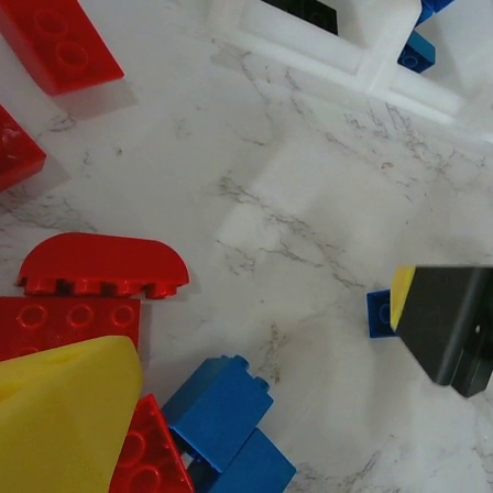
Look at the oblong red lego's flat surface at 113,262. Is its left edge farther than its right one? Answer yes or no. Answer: no
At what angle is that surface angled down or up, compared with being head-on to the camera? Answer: 8 degrees up
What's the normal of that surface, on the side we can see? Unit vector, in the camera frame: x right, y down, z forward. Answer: x=0.44, y=-0.16, z=-0.88
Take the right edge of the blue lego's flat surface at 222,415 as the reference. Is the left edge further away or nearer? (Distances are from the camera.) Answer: nearer
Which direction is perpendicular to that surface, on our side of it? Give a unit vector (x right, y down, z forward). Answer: x=0.44, y=-0.23, z=-0.87
